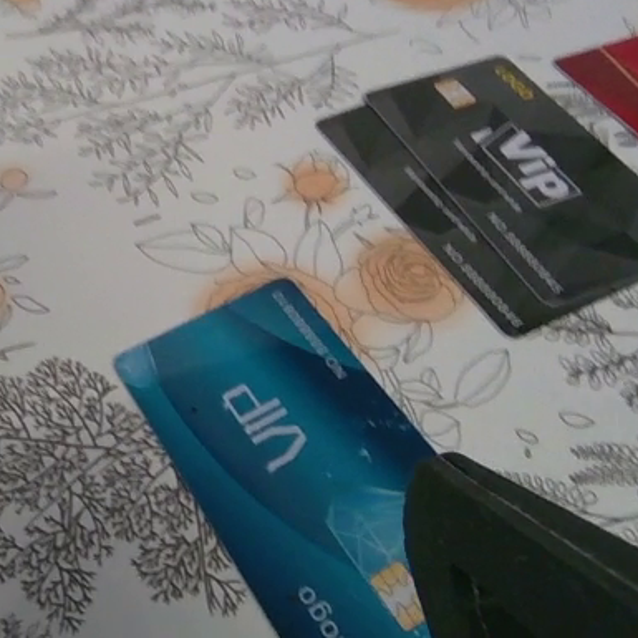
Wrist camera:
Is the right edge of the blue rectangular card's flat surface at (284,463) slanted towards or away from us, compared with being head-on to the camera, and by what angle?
12° away.
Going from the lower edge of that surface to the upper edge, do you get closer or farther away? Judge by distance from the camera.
Farther away.
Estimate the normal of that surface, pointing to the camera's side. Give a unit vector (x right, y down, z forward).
x=0.23, y=-0.51, z=-0.83
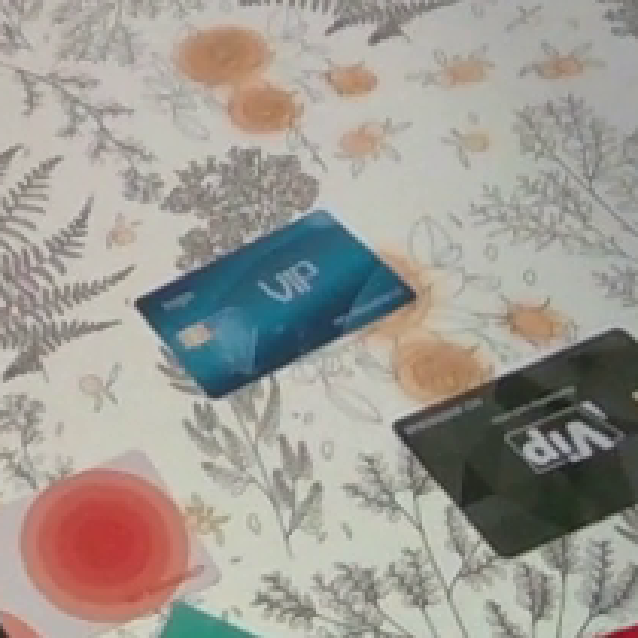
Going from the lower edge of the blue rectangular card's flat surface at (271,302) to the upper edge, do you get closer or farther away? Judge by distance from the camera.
Farther away.
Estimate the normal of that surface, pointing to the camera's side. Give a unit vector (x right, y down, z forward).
x=-0.01, y=-0.63, z=-0.77
